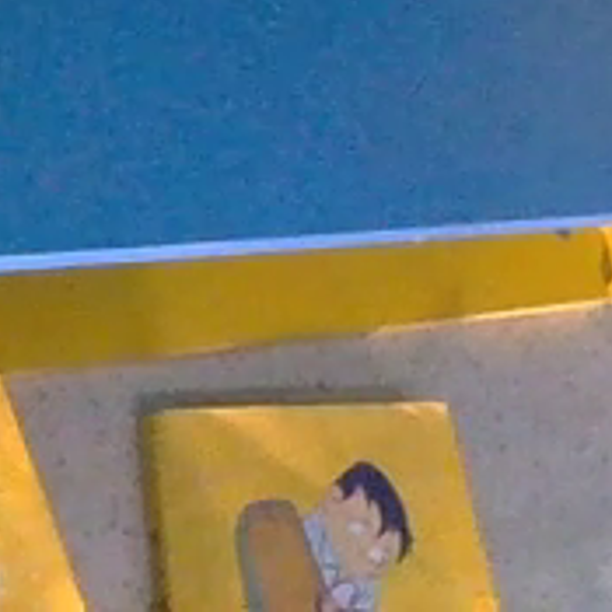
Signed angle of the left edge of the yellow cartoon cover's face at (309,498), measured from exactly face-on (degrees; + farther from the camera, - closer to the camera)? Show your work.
Normal (right, down, forward): (0.51, -0.33, -0.80)
Result: -32
